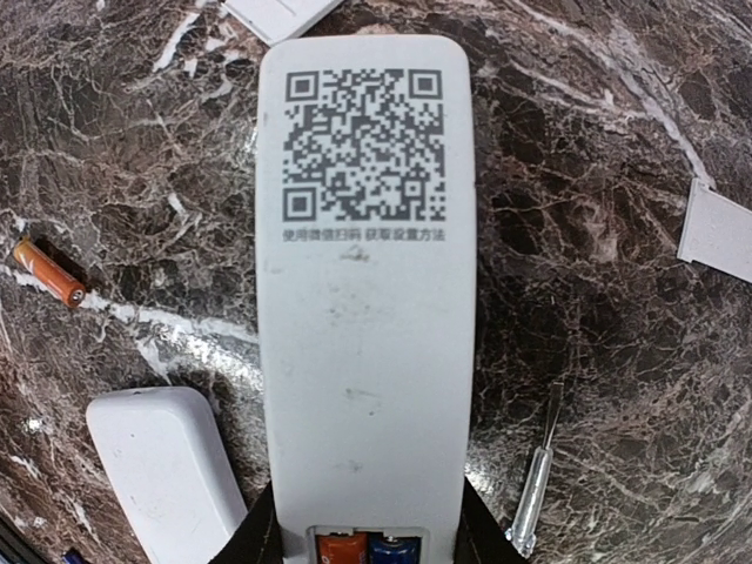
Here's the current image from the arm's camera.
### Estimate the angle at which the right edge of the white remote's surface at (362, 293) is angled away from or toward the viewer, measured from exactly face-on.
toward the viewer by 3°

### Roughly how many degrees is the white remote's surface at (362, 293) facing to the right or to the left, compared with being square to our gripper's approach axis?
to the left by 3°

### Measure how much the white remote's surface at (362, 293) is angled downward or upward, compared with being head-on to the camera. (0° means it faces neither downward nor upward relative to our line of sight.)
downward by 7°

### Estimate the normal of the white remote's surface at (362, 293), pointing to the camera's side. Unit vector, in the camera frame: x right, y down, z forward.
(-0.02, 0.10, -1.00)

